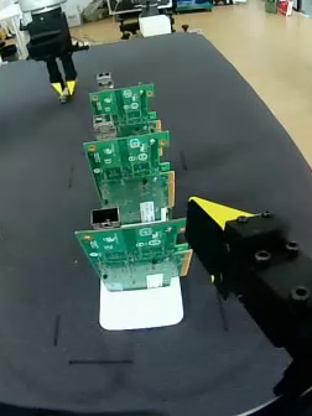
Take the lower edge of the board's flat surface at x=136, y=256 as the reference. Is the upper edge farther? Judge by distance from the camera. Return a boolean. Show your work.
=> Normal (right, down, forward): [0.14, 0.81, -0.57]
Result: false
